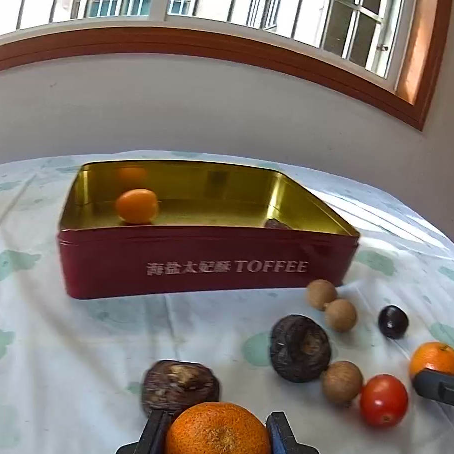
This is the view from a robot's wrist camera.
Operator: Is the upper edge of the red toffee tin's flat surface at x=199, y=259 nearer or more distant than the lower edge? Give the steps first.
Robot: Normal (right, down, forward): (0.30, 0.41, -0.86)
Result: Nearer
